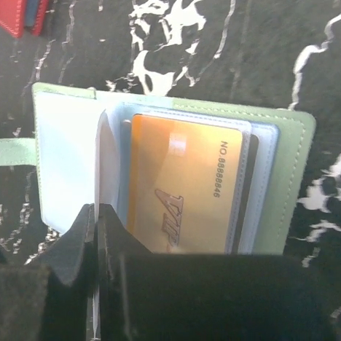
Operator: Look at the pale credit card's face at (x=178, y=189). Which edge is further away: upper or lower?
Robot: The lower edge.
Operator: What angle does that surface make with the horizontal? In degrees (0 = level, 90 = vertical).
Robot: 6 deg.
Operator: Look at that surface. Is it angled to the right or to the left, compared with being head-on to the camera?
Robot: To the left.
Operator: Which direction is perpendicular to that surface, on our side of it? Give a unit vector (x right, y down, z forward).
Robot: (-0.47, 0.16, -0.87)
